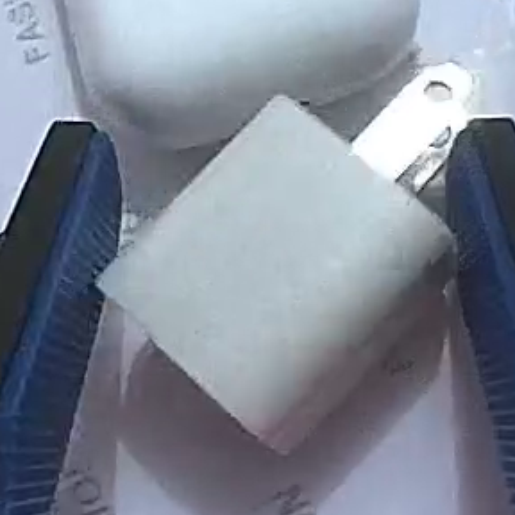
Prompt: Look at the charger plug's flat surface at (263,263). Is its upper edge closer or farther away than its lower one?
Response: farther away

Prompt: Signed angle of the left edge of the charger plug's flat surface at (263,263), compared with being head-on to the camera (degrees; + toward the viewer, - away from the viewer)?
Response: -9

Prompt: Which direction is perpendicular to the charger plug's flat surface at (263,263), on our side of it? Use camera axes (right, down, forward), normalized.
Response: [-0.17, -0.19, -0.97]

